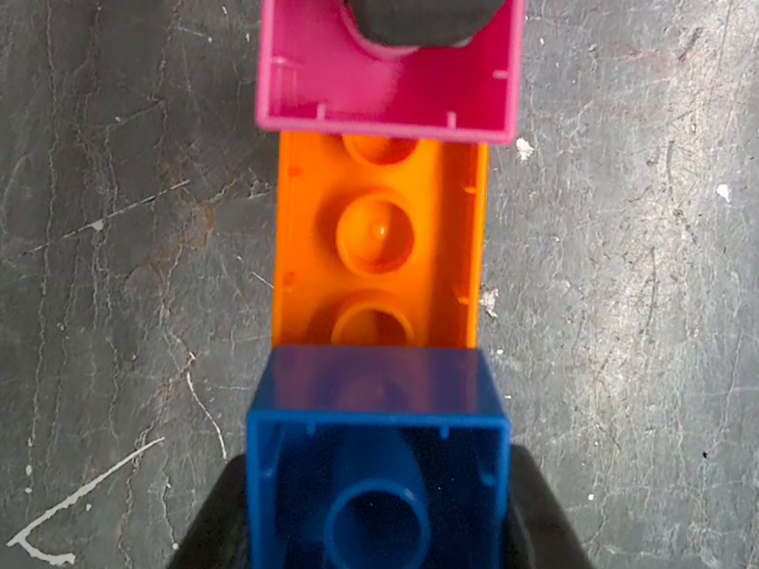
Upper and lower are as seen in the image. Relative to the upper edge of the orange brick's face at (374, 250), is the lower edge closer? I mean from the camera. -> No.
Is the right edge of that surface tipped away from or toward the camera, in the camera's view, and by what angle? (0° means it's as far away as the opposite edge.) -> Toward the camera by 3°.
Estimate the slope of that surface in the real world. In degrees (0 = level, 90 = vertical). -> 3°.
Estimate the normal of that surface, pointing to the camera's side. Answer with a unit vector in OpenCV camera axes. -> [-0.04, 0.32, -0.95]
